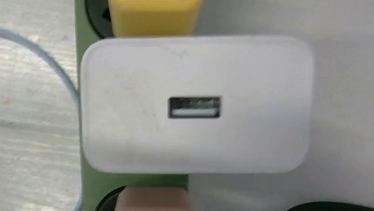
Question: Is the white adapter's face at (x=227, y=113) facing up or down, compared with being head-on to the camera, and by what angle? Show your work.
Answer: Normal (right, down, forward): [0.06, -0.08, -1.00]
Result: up by 3 degrees

